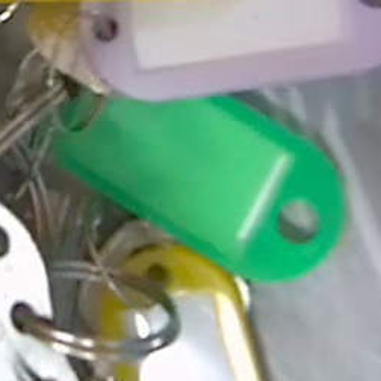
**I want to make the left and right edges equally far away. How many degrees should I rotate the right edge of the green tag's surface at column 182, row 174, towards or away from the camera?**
turn it away from the camera by 7°

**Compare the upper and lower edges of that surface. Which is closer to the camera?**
the upper edge

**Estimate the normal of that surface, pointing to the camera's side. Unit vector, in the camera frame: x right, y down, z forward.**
[-0.12, 0.26, -0.96]

